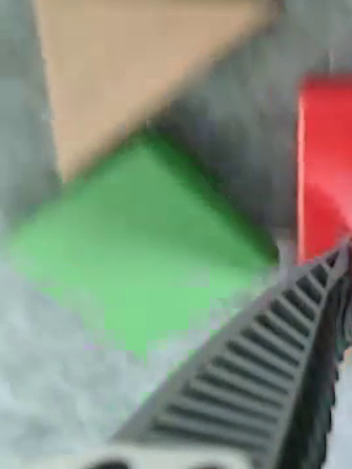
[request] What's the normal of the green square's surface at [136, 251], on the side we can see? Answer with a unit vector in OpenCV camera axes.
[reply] (-0.15, 0.54, -0.83)
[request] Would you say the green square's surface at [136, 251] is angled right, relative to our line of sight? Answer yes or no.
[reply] no
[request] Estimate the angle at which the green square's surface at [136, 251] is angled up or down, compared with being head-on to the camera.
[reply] 35° down
